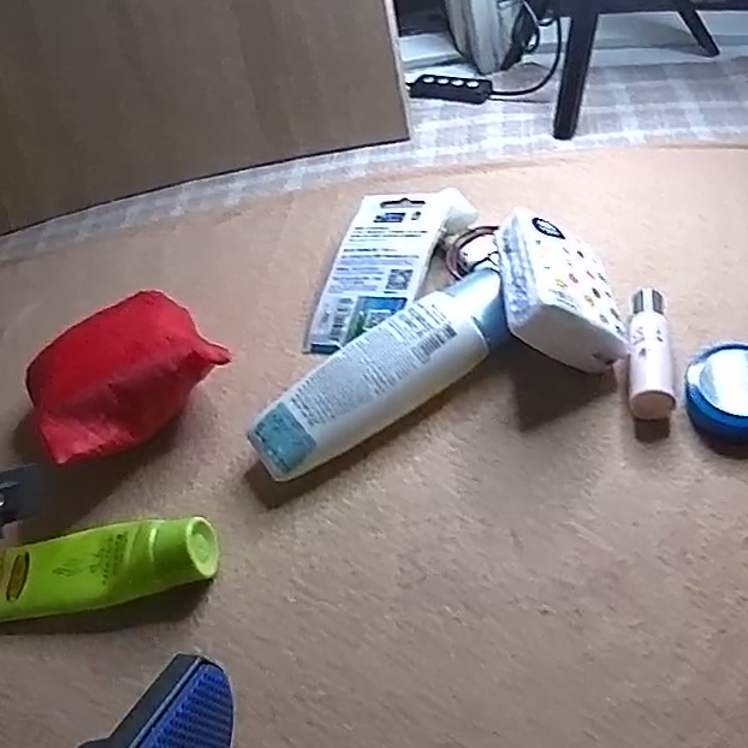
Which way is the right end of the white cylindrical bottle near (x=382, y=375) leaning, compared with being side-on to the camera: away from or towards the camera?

away from the camera

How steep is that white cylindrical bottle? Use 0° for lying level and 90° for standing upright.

2 deg

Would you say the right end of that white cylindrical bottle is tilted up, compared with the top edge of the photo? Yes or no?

yes

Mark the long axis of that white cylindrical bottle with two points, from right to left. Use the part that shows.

(x=511, y=292) and (x=257, y=462)

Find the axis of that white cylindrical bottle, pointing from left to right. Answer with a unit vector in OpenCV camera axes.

[0.82, -0.55, 0.15]

